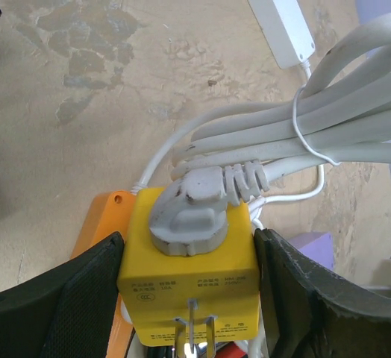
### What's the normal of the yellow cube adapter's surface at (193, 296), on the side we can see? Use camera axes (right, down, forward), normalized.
x=0.07, y=0.49, z=-0.87

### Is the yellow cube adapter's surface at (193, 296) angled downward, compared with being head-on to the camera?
Yes.

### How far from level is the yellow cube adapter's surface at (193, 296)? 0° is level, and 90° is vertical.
46°.

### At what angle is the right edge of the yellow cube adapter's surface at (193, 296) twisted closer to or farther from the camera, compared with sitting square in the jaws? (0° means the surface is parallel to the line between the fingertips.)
Farther by 6°.

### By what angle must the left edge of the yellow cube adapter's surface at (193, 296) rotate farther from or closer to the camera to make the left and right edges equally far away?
Turn it farther from the camera by 6°.

